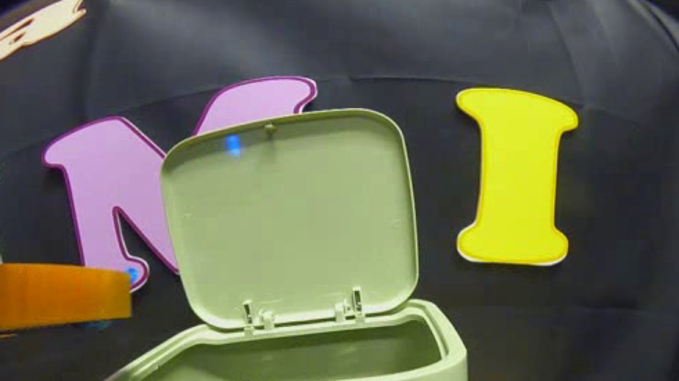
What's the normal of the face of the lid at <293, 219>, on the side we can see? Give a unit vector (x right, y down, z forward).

[-0.07, -0.09, -0.99]

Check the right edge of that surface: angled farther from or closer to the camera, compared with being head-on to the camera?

closer

